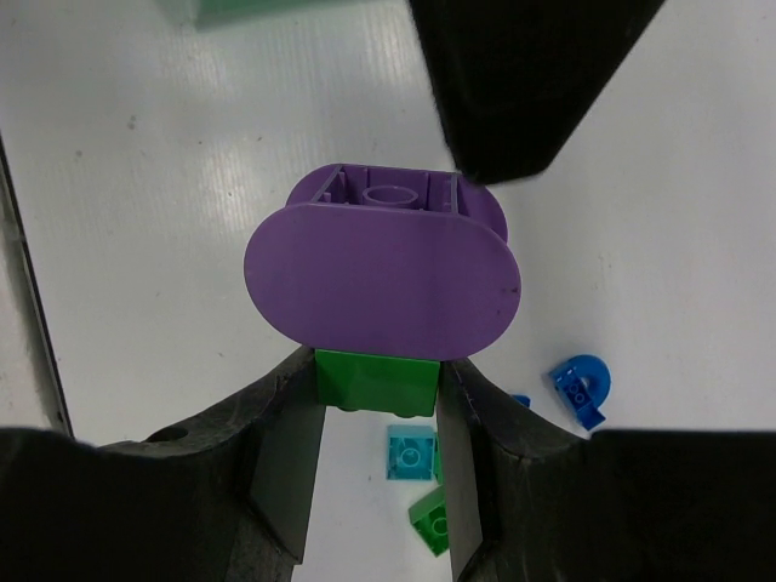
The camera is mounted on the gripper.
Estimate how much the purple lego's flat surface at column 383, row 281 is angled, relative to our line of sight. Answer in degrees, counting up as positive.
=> -28
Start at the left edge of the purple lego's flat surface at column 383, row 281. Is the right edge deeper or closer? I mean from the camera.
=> Closer.
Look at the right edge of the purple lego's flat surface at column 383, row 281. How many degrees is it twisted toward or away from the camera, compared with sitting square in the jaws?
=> 7 deg toward the camera.
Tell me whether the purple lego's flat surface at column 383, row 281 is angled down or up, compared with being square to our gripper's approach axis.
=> Up.
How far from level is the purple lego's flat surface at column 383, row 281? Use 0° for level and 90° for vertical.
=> 26 deg.
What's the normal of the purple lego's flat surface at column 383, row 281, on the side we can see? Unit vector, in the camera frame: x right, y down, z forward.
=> (-0.14, 0.47, -0.87)
